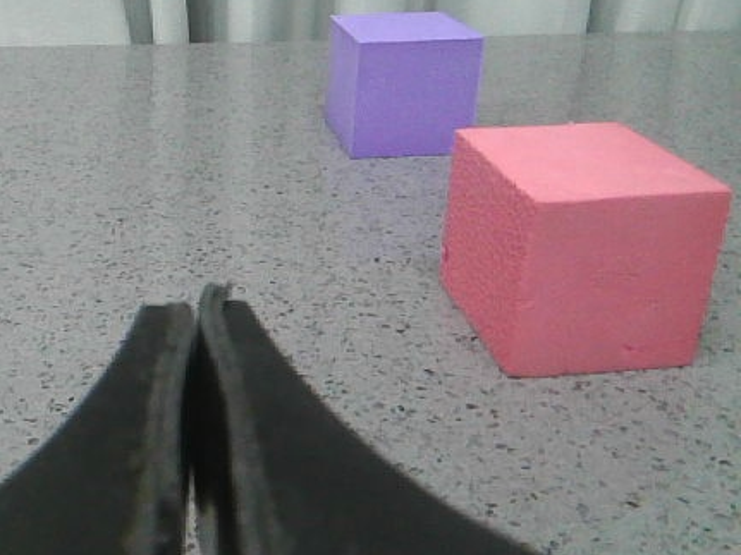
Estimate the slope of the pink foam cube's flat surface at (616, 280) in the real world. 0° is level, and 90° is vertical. 89°
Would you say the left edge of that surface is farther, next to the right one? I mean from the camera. No
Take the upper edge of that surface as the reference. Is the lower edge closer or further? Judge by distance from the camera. Further
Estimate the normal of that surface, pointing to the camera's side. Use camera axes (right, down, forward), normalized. (0.28, 0.49, -0.83)
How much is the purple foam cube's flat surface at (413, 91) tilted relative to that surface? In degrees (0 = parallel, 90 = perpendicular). 2°
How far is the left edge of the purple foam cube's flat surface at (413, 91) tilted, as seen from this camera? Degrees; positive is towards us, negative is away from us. 19
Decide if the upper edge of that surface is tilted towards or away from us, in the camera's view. Towards
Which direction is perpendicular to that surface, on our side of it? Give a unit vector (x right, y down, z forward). (0.25, 0.49, -0.84)
